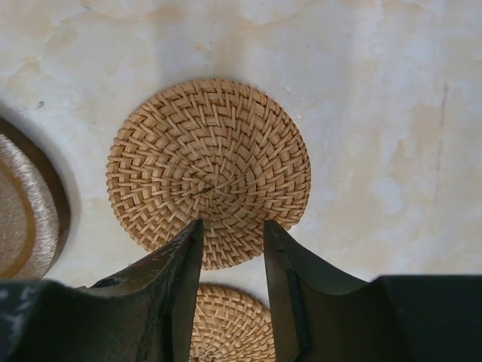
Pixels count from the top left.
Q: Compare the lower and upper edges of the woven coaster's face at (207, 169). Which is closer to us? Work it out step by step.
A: Normal (right, down, forward): [0.09, 0.28, -0.96]
Result: Upper.
